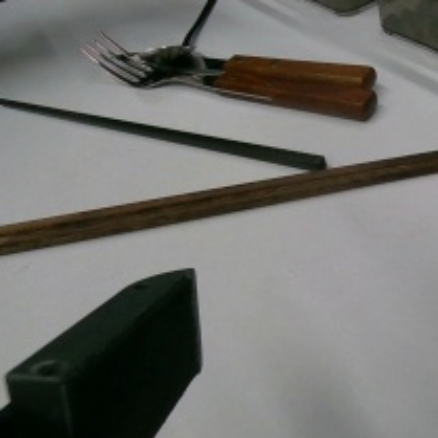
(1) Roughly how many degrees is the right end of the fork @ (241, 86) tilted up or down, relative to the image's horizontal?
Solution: Down by 8 degrees.
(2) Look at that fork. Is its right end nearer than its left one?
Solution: Yes.
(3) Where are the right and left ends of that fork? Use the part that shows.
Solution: (376, 104) and (83, 65)
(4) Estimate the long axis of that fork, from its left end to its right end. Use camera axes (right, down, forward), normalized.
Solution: (0.72, 0.21, -0.66)
